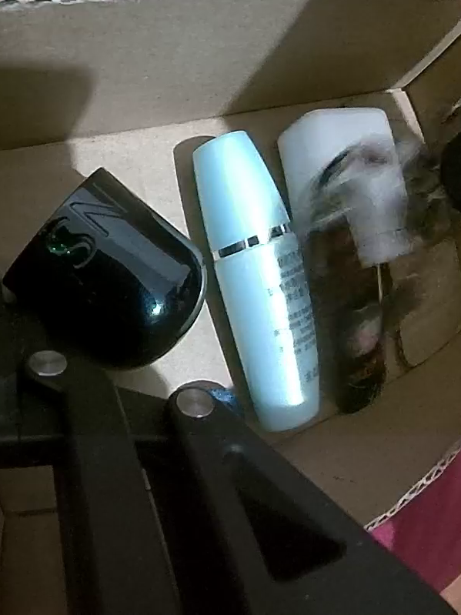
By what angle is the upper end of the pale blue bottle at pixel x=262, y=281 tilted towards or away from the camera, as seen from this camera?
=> towards by 4°
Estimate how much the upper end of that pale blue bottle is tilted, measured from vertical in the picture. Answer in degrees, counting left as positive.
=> 14
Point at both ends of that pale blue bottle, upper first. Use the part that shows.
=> x=216, y=137 and x=290, y=428
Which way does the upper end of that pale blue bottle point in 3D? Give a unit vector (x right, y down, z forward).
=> x=-0.28, y=-0.96, z=-0.09
